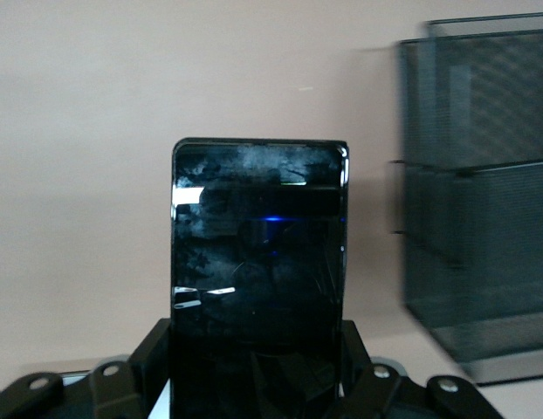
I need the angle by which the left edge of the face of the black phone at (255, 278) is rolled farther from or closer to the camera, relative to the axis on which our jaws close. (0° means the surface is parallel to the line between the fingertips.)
farther from the camera by 1 deg
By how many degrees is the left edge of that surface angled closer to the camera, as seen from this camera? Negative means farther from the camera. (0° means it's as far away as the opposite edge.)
-5
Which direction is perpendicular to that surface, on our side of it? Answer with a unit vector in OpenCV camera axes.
[-0.03, 0.04, -1.00]
